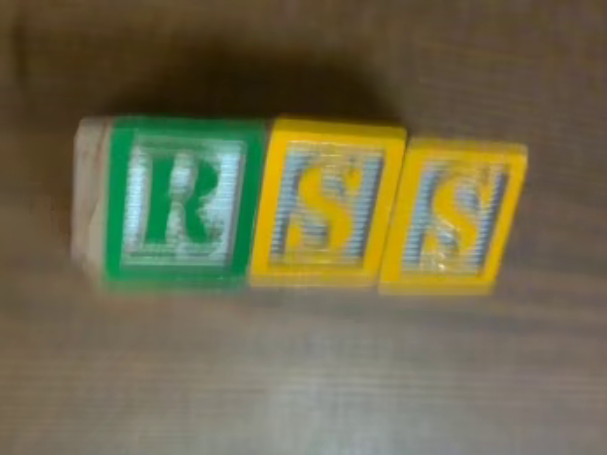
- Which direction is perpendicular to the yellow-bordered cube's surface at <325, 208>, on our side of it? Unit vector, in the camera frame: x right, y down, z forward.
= [0.53, 0.19, -0.83]
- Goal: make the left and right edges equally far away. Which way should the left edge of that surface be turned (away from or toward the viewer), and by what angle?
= turn it 34° away from the viewer
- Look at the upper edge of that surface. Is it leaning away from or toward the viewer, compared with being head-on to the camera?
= toward
